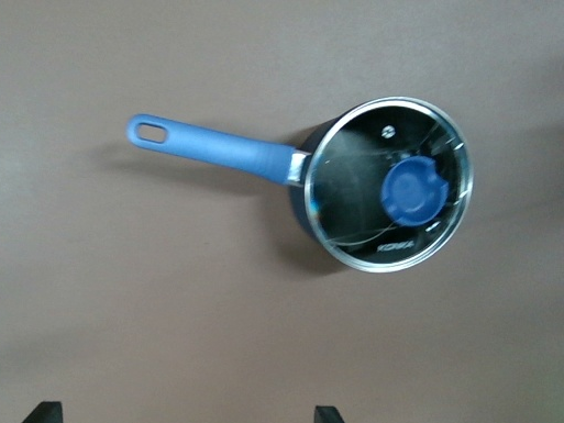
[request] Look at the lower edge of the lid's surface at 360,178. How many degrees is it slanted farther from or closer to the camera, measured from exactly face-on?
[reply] 1 deg farther
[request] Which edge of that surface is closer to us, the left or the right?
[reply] Left
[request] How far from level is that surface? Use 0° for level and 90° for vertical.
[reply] 9 deg
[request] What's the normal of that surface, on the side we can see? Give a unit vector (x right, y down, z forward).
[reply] (0.08, 0.09, -0.99)
